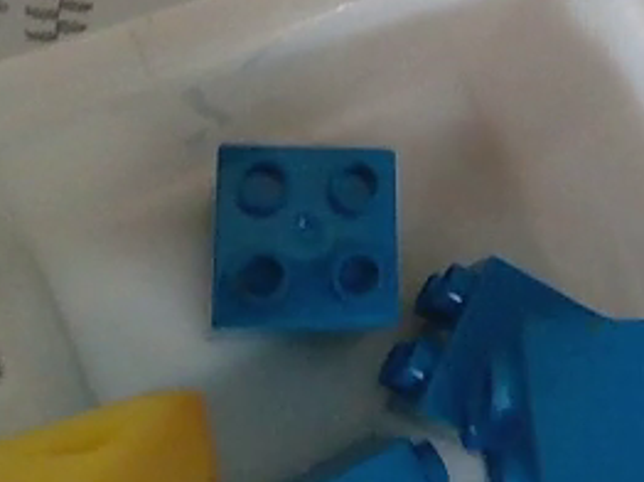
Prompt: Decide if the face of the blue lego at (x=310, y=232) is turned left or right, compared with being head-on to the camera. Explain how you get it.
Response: Normal (right, down, forward): (0.17, 0.02, -0.99)
Result: Right

